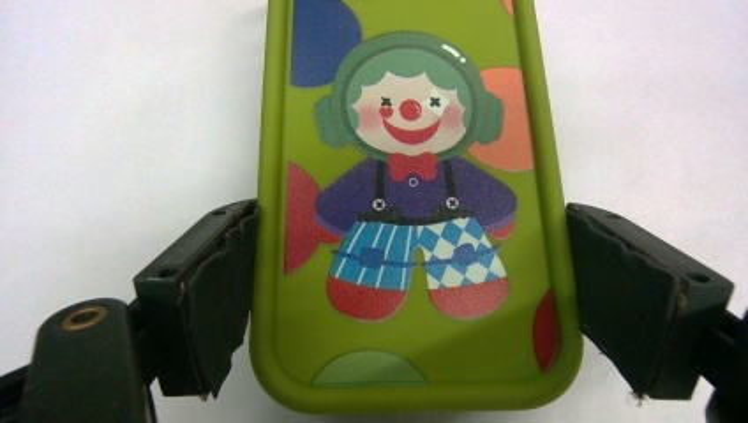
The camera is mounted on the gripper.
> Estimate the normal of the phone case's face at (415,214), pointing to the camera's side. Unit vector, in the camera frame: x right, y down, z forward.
(0.02, -0.24, -0.97)
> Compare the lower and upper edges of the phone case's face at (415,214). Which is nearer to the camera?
the lower edge
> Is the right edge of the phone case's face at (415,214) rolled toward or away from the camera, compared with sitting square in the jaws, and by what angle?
away from the camera by 1 degree
